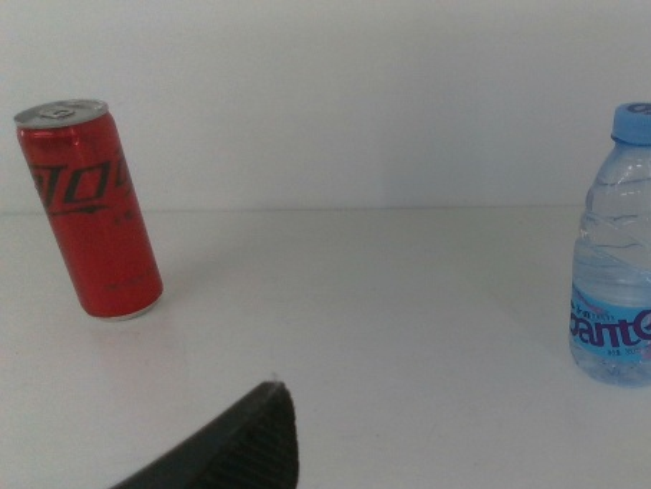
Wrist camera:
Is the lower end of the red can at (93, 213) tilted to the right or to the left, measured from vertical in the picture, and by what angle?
to the right by 19°
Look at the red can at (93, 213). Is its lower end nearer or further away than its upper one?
further away
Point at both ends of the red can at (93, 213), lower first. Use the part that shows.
(130, 317) and (54, 102)
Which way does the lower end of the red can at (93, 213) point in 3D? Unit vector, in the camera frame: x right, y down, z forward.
x=0.12, y=0.87, z=0.49
